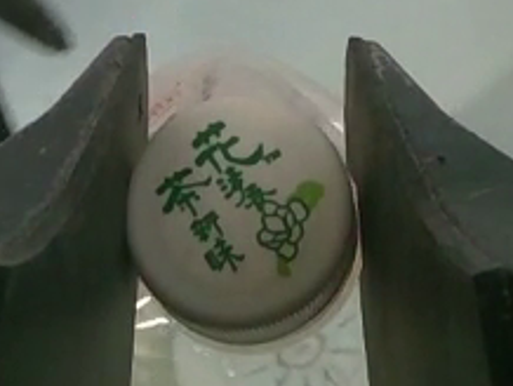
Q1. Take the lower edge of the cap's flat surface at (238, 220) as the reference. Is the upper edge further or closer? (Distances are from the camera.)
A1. Further

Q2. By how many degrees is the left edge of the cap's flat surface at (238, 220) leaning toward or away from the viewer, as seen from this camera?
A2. Away by 5 deg

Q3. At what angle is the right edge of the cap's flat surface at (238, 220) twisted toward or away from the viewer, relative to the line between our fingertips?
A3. Toward by 3 deg

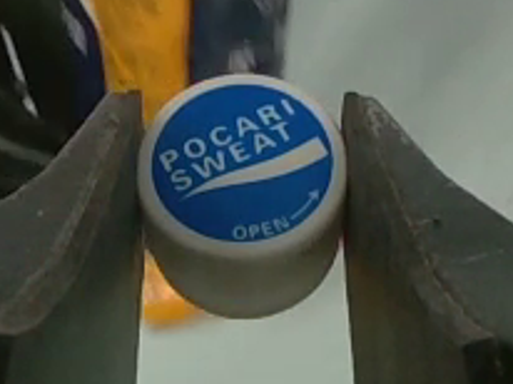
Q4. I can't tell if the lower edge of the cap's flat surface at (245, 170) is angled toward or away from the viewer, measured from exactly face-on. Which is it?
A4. Toward

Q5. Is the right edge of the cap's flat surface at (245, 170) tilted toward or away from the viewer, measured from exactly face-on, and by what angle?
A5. Away by 1 deg

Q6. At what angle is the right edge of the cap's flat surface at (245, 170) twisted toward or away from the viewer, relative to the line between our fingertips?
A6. Away by 1 deg

